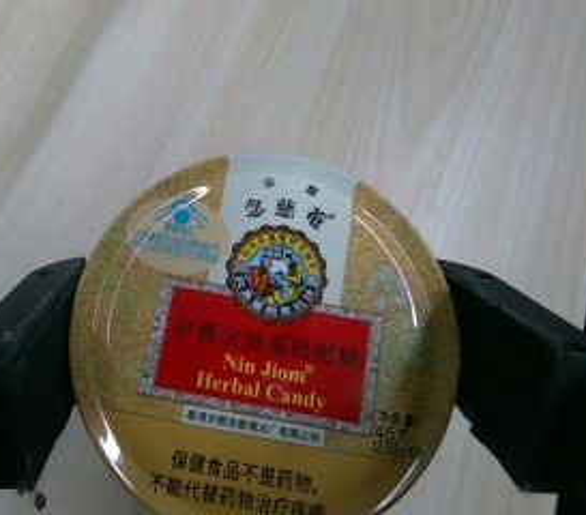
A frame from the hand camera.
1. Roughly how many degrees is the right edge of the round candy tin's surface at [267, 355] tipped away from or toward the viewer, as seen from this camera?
6° away
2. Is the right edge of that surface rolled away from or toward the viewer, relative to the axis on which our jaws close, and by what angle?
0°
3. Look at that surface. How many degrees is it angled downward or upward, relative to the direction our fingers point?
27° up
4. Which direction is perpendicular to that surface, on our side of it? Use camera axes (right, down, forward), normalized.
x=0.16, y=-0.17, z=-0.97
